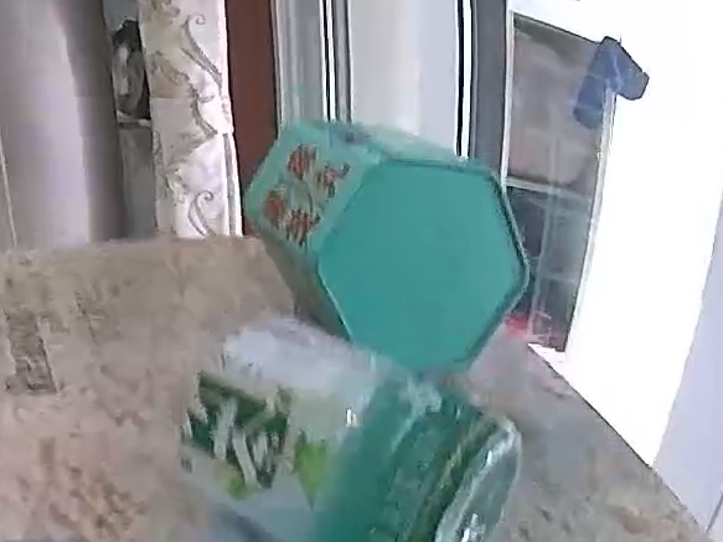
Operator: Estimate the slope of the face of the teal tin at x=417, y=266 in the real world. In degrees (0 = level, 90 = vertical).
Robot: 88 degrees.
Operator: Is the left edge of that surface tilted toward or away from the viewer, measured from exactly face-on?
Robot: Toward.
